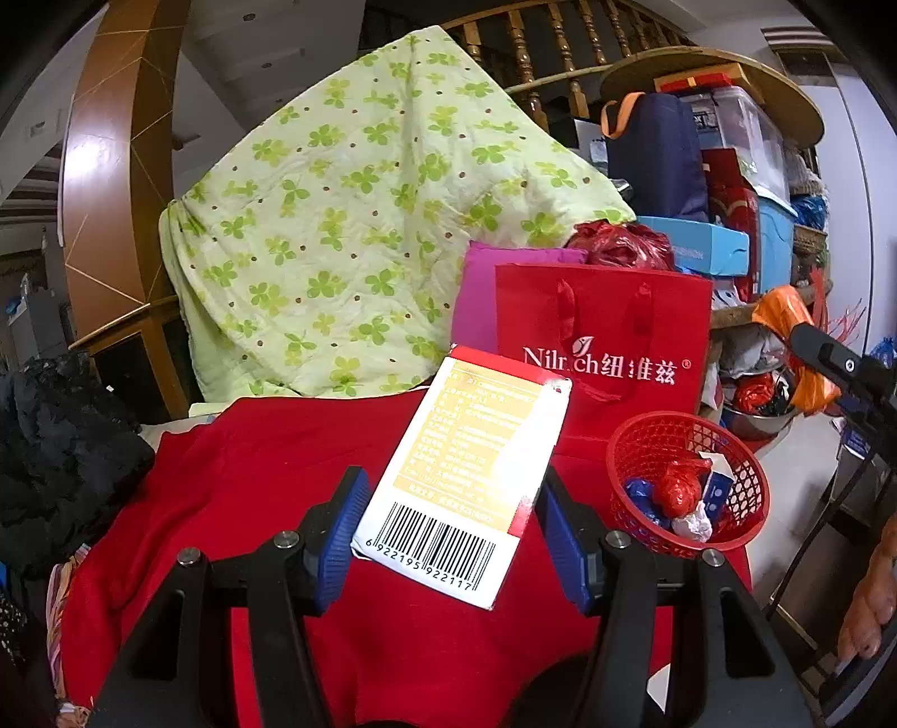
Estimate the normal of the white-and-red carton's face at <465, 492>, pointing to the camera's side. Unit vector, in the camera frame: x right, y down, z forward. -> [-0.13, -0.60, -0.79]
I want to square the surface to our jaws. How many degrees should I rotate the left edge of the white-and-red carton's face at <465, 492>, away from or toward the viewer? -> turn it toward the viewer by 8°
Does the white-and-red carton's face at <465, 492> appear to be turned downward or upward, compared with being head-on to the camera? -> up
